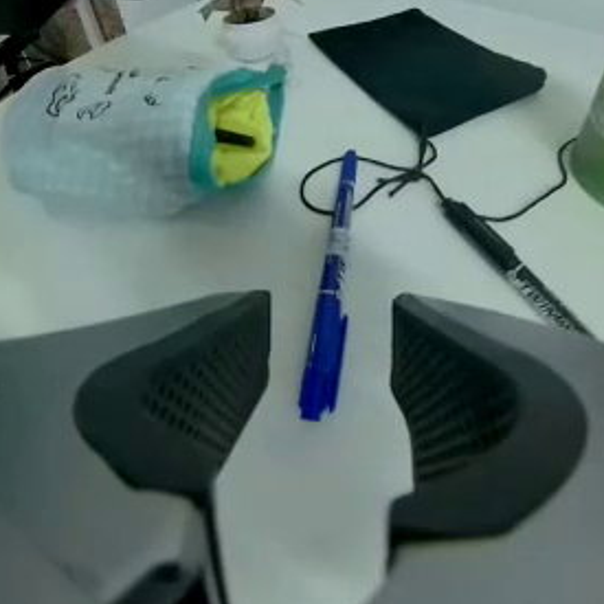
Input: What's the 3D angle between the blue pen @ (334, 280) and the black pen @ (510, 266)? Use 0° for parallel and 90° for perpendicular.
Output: 36°
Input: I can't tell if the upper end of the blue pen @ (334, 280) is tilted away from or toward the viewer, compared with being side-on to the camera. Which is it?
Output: Away
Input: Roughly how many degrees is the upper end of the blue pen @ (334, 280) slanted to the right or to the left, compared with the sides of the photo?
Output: Right by 7°
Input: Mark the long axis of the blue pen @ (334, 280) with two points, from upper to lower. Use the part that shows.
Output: (349, 152) and (316, 422)
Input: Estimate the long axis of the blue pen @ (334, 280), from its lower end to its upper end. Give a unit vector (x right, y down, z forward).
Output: (0.16, -0.92, 0.35)
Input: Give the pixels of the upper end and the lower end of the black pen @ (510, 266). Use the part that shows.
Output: (443, 198) and (583, 341)
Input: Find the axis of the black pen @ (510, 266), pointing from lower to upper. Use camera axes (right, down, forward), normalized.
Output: (-0.45, -0.82, 0.35)
